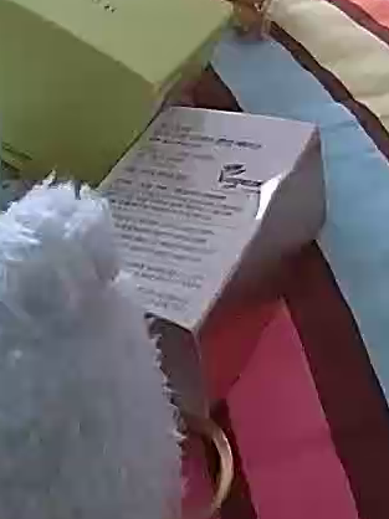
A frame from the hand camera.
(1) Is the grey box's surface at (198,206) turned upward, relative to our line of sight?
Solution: yes
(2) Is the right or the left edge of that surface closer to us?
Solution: right
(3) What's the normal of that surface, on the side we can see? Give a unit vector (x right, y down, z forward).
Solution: (-0.14, -0.72, -0.68)
